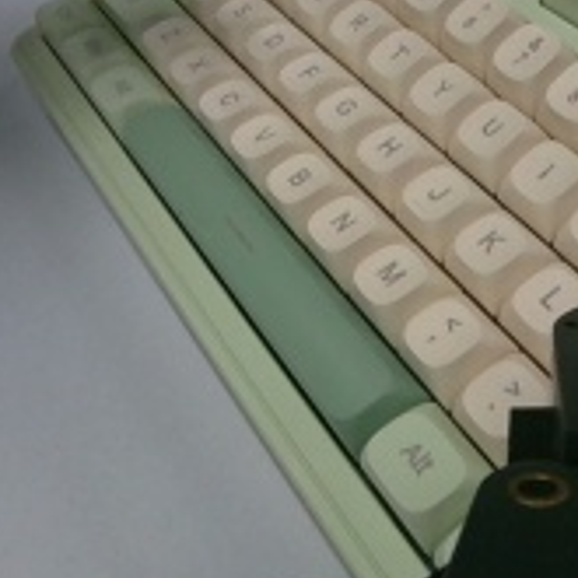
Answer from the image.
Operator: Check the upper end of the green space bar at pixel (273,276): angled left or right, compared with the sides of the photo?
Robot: Left
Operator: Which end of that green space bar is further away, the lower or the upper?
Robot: Upper
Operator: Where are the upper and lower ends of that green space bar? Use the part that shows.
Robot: (140,107) and (392,427)
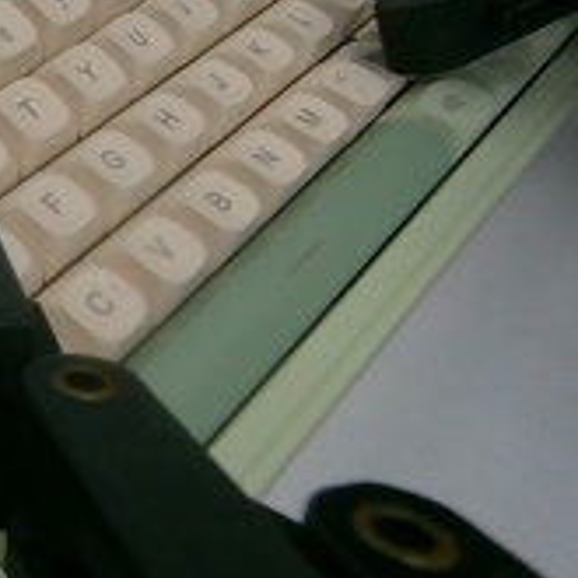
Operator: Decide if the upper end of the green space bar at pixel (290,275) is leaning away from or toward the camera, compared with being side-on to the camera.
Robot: Away
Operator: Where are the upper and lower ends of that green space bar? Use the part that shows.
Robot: (436,122) and (162,408)
